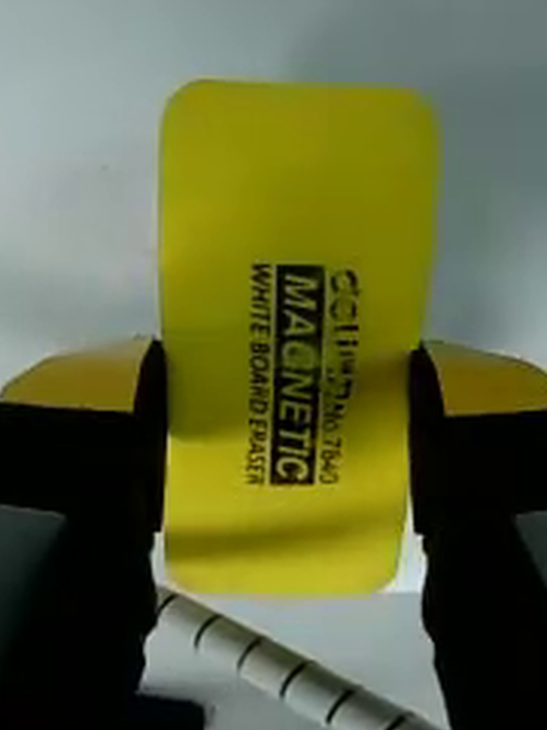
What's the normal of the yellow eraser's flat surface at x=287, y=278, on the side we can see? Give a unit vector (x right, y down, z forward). [-0.02, 0.31, -0.95]
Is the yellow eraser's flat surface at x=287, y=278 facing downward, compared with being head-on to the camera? Yes.
